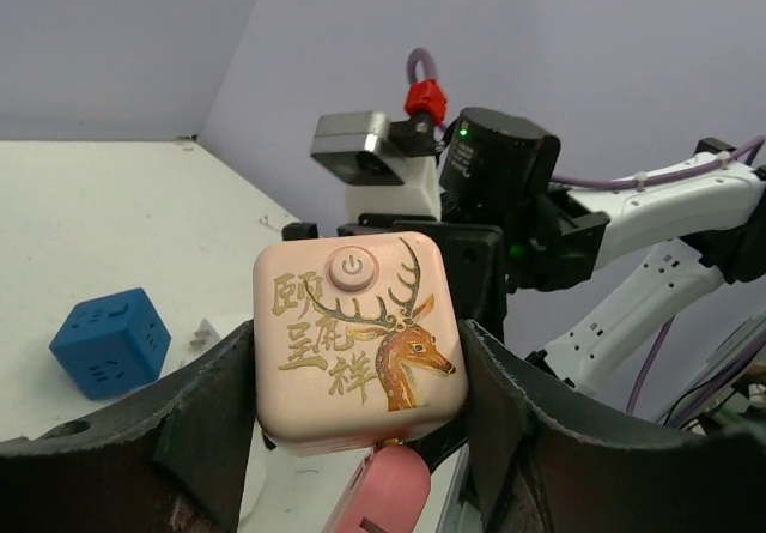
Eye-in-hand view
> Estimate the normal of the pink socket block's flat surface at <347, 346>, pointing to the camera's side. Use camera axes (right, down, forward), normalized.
(0.09, -0.41, -0.91)
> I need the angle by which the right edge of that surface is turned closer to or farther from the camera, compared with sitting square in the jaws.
5° farther
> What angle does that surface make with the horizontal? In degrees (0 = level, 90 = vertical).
45°
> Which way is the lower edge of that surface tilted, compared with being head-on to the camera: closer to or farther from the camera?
Closer
